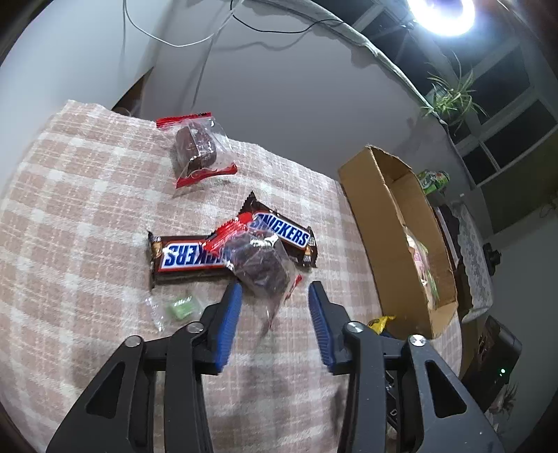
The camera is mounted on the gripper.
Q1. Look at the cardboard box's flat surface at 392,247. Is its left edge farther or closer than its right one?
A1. Farther

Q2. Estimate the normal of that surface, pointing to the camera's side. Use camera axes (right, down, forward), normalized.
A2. [-0.88, 0.04, -0.47]

